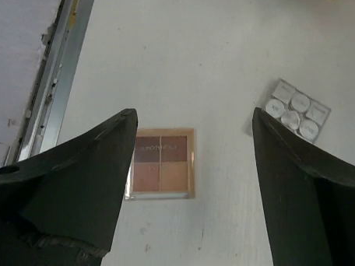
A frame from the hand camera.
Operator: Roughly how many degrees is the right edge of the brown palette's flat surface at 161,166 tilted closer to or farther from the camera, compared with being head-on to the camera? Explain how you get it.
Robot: Normal (right, down, forward): x=-0.01, y=-0.15, z=-0.99
Result: Closer by 4°.
